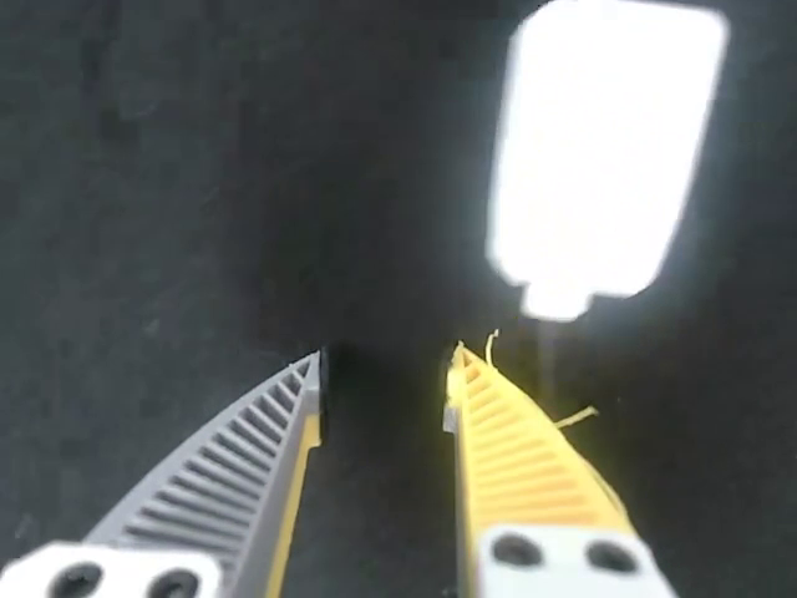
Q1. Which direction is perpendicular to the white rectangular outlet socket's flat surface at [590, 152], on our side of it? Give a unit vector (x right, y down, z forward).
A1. (0.05, 0.19, -0.98)

